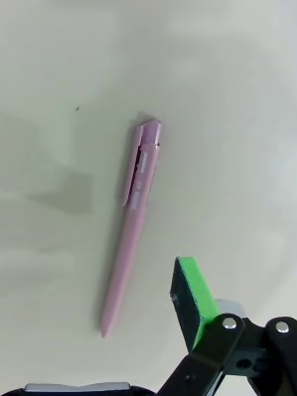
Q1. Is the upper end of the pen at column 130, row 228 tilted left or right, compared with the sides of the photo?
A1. Right.

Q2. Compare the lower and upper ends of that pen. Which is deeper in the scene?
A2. The lower end.

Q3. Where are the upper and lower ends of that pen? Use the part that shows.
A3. column 150, row 119 and column 105, row 337

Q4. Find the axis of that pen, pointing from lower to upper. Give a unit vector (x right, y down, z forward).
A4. [0.19, -0.89, -0.41]

